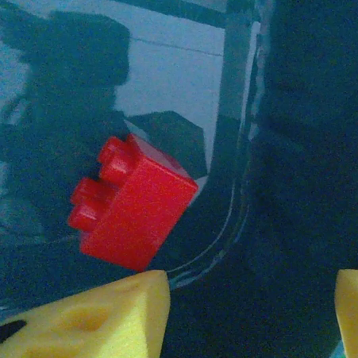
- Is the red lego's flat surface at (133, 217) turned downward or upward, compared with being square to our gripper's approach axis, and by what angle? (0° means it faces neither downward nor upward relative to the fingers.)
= 5° up
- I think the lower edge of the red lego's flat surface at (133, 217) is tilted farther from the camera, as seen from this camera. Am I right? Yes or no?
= yes
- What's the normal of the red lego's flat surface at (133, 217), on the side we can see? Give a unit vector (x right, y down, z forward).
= (0.20, 0.36, -0.91)
